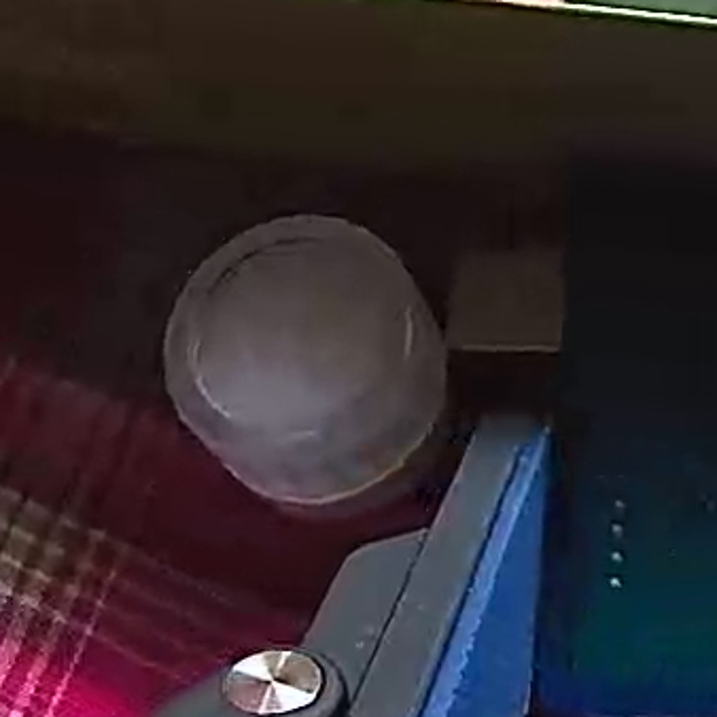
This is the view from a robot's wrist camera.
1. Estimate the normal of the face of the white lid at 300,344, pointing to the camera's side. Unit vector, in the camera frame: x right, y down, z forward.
x=-0.30, y=-0.41, z=-0.86
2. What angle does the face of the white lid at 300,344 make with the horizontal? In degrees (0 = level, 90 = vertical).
2 degrees
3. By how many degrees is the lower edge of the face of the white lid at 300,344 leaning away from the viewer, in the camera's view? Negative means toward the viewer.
-27
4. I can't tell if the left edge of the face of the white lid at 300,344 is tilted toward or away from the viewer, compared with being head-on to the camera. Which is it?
away
